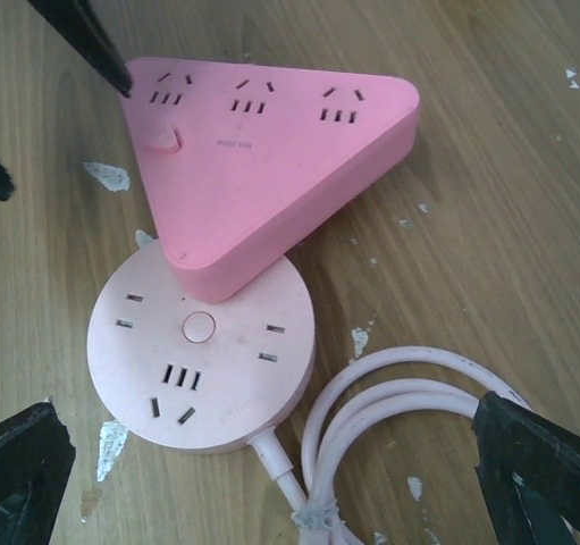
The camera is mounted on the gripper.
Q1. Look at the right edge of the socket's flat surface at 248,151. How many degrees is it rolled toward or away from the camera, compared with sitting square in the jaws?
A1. Toward the camera by 5 deg.

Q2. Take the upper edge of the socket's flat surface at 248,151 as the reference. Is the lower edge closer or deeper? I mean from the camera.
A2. Closer.

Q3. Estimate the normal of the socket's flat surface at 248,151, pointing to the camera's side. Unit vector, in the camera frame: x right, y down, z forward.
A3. (-0.06, -0.46, -0.88)

